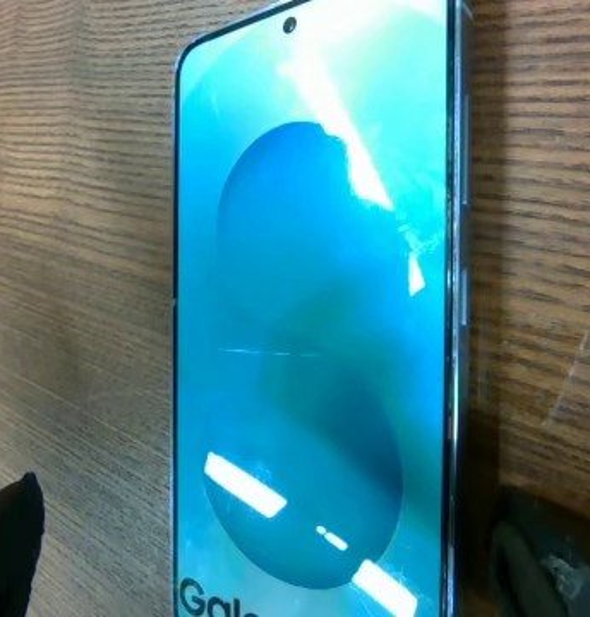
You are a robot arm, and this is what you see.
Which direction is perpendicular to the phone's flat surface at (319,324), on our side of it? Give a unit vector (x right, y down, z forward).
x=-0.57, y=0.01, z=-0.82

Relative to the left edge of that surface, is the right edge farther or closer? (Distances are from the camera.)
closer

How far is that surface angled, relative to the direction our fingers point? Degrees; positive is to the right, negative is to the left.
-40

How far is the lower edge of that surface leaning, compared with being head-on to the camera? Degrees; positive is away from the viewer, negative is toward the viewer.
2

